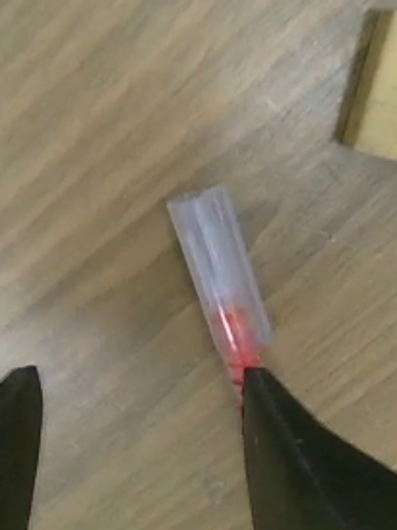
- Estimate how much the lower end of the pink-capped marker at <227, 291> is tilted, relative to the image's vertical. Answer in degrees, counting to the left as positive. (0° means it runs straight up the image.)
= -17
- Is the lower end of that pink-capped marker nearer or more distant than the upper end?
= more distant
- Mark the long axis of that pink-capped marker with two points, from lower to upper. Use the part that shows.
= <257, 390> and <196, 192>
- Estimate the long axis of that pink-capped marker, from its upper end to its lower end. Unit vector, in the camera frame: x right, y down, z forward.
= x=0.29, y=0.92, z=0.28
